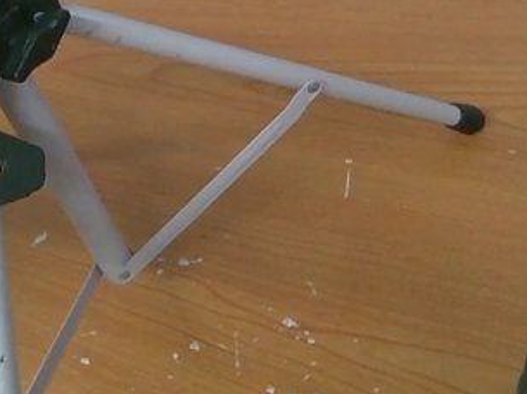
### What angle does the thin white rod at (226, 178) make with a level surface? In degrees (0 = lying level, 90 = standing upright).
25 degrees.

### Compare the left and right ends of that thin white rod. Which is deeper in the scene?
Left.

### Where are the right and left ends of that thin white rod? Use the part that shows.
(322, 85) and (128, 271)

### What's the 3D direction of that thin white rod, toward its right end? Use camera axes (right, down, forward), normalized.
[0.72, -0.68, -0.17]

